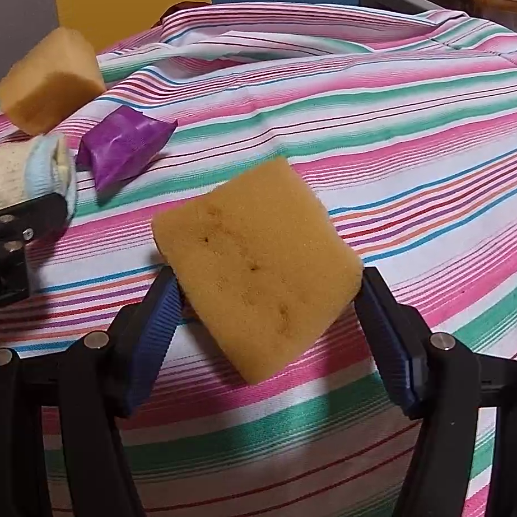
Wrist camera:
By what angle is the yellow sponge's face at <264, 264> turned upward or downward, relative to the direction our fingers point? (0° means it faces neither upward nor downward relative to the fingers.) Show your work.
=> Normal (right, down, forward): (-0.10, -0.28, -0.95)
Fingers: (0.02, -0.47, 0.88)
Result: 44° upward.
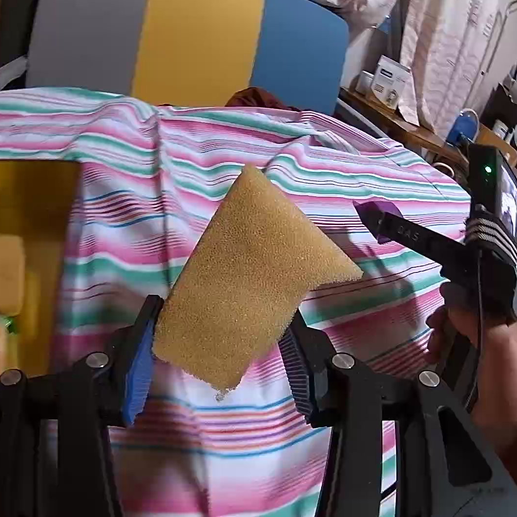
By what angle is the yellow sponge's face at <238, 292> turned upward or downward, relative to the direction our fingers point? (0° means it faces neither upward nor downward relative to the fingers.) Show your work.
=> Normal (right, down, forward): (0.15, -0.10, -0.98)
Fingers: (-0.14, -0.37, 0.92)
Result: 28° upward.
